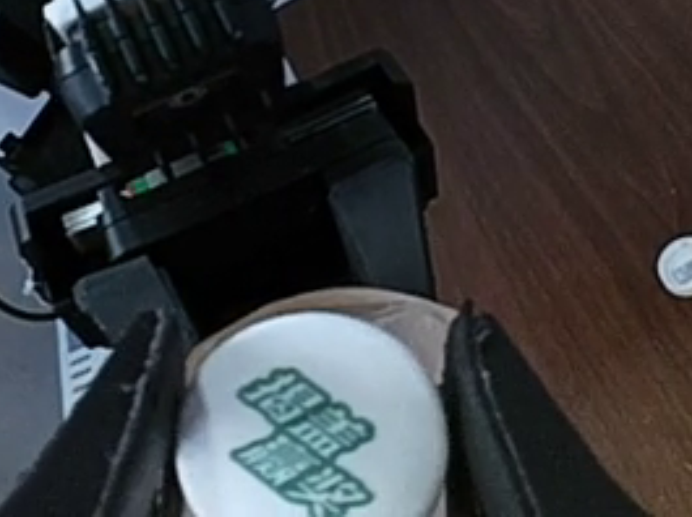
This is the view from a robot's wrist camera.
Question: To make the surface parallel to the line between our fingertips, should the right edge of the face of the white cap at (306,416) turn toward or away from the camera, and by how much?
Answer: Turn it away from the camera by 6 degrees.

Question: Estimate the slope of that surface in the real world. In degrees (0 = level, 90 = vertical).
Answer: 20 degrees.

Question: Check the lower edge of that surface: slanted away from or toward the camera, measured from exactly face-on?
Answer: Toward the camera.

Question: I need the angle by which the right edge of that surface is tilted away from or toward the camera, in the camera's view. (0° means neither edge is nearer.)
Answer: Toward the camera by 7 degrees.

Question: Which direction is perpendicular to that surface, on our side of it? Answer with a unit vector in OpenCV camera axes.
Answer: [-0.09, -0.39, -0.92]

